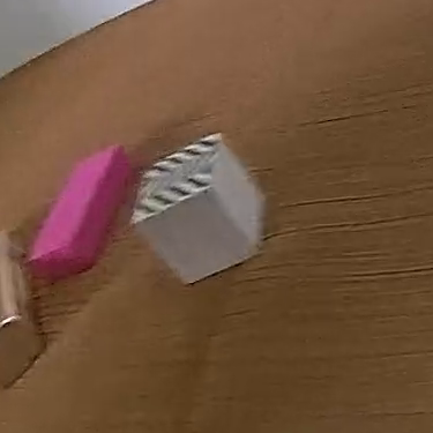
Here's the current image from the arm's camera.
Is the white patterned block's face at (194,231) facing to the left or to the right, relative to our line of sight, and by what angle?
left by 12°
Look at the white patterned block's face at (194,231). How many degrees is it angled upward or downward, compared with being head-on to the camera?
down by 40°
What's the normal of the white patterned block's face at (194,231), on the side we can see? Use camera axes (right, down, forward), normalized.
[-0.14, 0.62, -0.78]
